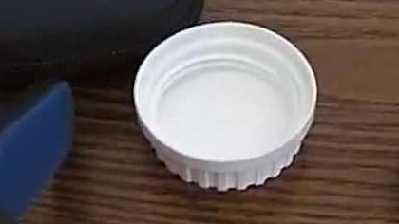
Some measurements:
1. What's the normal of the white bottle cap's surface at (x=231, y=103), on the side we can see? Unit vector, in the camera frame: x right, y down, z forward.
[-0.05, -0.53, -0.85]
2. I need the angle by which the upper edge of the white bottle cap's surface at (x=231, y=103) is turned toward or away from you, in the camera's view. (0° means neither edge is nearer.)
away by 33°
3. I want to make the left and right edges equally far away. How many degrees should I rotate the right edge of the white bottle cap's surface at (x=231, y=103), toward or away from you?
turn it away from me by 1°
